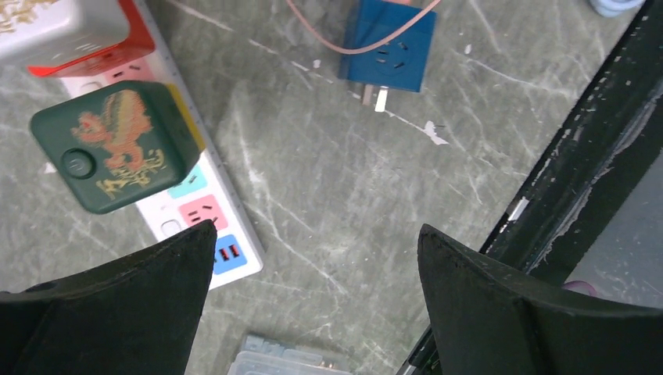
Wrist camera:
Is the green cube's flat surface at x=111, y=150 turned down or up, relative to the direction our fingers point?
Up.

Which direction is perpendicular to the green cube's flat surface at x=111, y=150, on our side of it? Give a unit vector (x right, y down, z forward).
(0.22, 0.29, -0.93)

